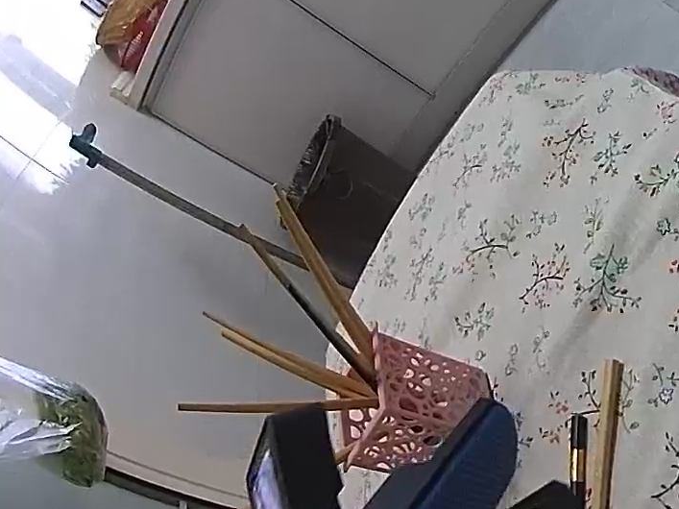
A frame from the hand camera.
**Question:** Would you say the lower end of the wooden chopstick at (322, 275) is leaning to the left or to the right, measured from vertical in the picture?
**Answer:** to the right

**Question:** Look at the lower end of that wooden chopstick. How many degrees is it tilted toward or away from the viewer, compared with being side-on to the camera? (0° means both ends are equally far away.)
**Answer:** 13° away from the viewer

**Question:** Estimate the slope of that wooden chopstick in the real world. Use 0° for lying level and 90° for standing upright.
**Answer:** 55°

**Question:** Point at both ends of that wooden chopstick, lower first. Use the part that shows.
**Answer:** (377, 359) and (274, 187)

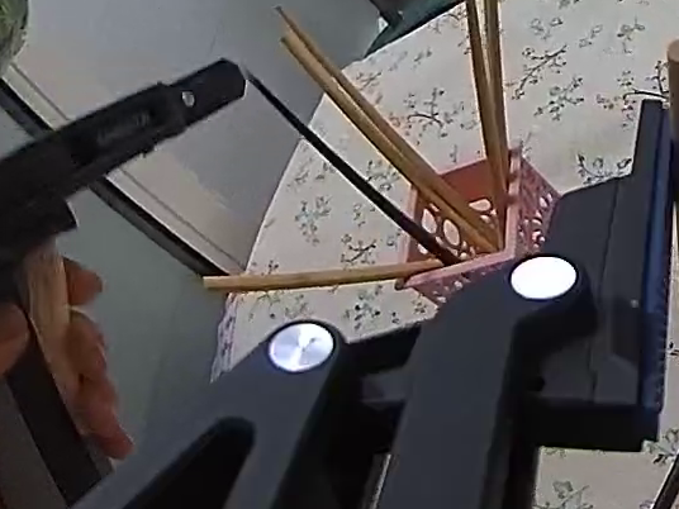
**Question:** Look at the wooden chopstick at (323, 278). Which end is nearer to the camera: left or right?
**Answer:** the left end

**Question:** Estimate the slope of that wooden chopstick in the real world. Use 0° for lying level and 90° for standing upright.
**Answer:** 51°

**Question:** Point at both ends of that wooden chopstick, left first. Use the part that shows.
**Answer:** (204, 285) and (442, 266)

